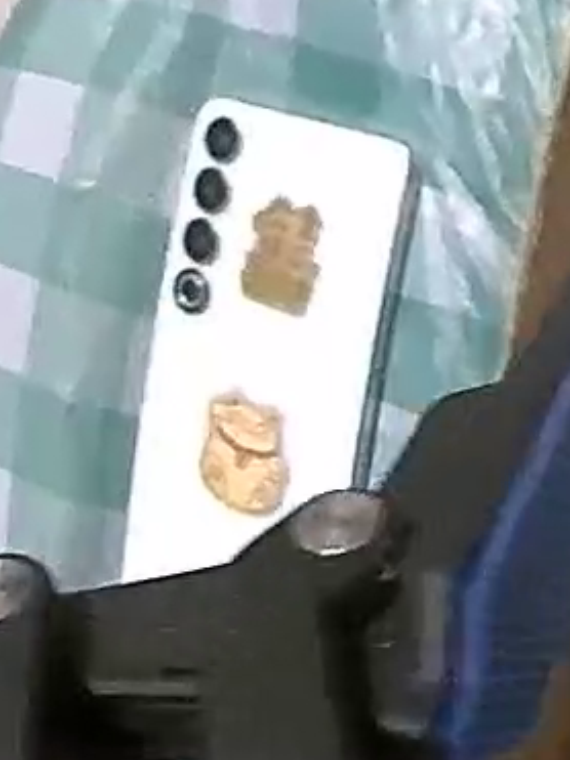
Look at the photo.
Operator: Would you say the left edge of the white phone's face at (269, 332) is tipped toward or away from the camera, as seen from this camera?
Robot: Away
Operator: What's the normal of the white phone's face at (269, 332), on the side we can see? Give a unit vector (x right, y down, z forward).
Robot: (-0.51, 0.01, -0.86)
